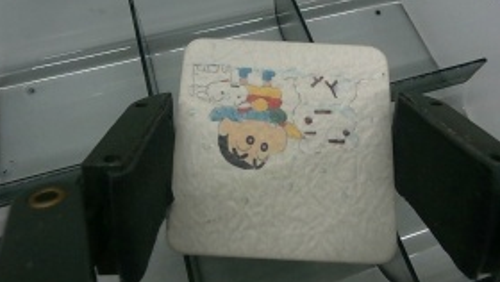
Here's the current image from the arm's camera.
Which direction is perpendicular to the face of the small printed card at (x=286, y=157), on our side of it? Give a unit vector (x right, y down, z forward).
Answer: [0.00, -0.10, -0.99]
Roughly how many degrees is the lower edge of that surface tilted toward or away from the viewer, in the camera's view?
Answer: Toward the viewer by 4 degrees
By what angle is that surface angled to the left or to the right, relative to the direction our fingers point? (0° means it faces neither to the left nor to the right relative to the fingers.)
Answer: 0 degrees
